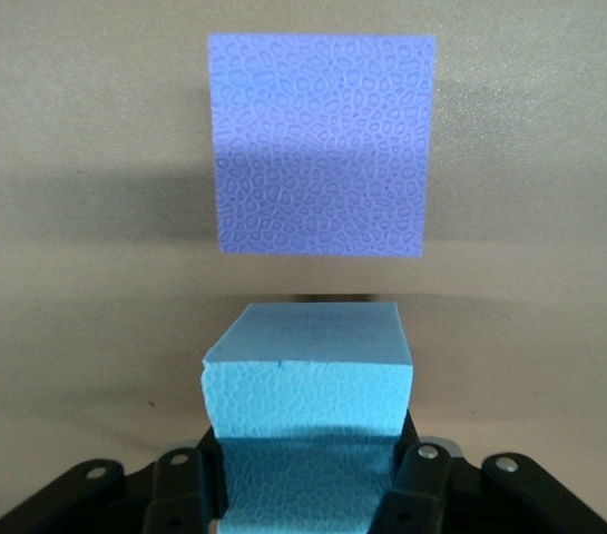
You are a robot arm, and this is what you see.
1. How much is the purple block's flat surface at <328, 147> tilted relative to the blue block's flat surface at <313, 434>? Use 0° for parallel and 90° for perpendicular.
1 deg
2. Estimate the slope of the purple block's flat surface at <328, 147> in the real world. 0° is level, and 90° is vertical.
1 deg
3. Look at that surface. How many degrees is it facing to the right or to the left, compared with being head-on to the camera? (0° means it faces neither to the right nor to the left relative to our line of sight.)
3 deg left
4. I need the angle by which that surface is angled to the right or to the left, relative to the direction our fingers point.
1 deg left
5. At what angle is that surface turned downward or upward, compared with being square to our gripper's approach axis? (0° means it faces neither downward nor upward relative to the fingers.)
10 deg down
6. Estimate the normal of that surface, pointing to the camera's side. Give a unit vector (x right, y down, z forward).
(-0.10, 0.28, -0.96)
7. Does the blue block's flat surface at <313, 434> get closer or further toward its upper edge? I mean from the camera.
closer
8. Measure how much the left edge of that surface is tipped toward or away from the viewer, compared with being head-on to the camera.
5 deg away
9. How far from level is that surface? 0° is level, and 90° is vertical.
1 deg
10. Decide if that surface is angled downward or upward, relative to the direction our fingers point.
down
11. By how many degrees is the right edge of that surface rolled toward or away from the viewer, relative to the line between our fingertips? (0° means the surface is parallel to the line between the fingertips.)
1 deg toward
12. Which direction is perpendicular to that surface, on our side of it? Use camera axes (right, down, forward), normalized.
(-0.10, 0.25, -0.96)
